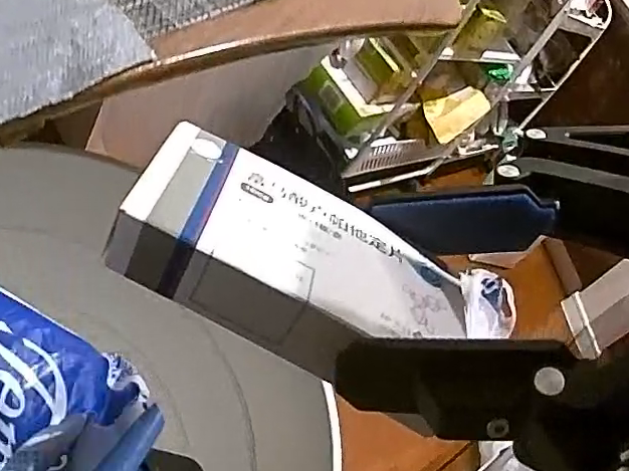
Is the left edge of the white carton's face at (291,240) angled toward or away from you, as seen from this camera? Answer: toward
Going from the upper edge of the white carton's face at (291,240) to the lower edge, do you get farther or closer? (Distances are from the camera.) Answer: closer
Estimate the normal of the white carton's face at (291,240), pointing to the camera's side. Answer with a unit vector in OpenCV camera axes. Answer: (0.44, -0.73, -0.52)
